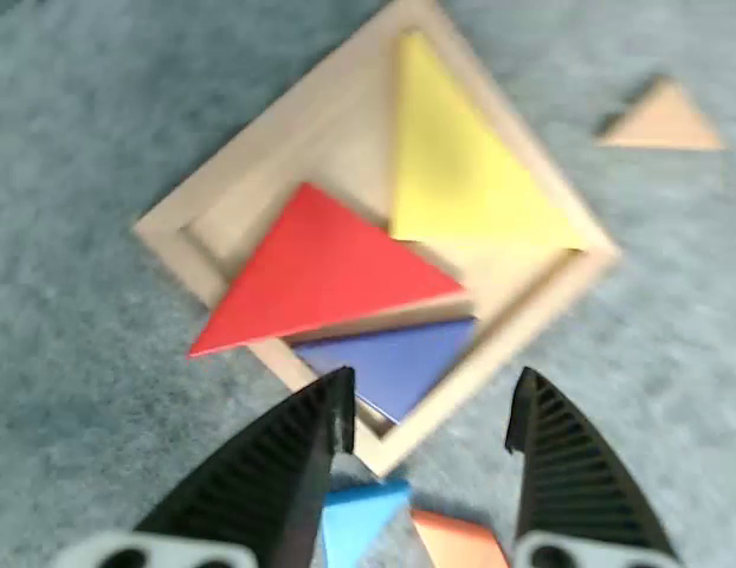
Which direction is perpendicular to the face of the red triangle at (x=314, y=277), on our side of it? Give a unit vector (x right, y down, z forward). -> x=0.20, y=0.01, z=-0.98
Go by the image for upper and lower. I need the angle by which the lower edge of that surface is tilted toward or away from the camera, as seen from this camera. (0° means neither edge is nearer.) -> 0°
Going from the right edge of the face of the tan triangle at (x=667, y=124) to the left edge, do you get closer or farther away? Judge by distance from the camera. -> Closer
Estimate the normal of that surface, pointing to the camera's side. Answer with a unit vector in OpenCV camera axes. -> x=0.13, y=0.16, z=-0.98
